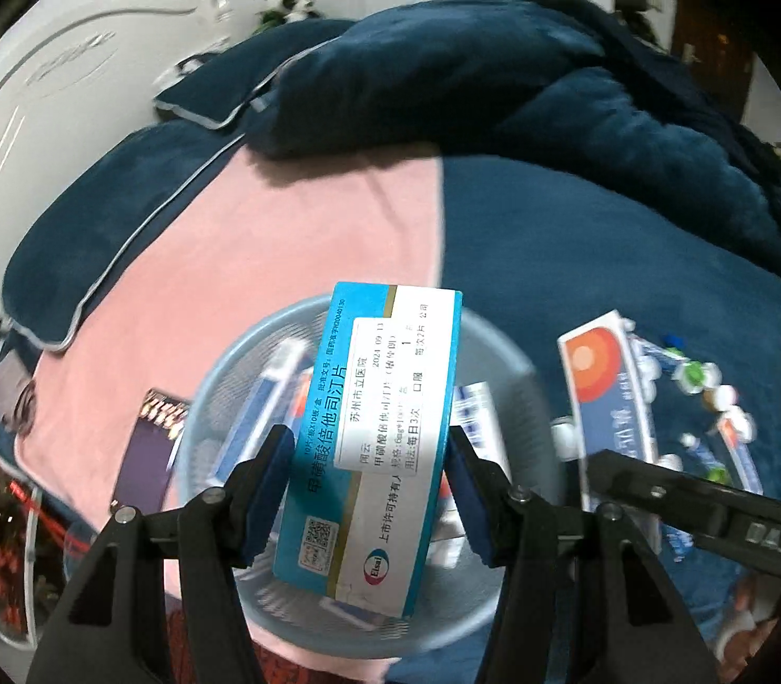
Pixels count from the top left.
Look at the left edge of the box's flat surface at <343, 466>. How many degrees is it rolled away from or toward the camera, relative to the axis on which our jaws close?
16° away

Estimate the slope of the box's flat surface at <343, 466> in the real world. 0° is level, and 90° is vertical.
12°

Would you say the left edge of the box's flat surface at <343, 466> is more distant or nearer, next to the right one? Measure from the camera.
more distant

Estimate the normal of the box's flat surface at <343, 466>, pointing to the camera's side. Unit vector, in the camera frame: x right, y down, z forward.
[-0.20, -0.37, -0.91]

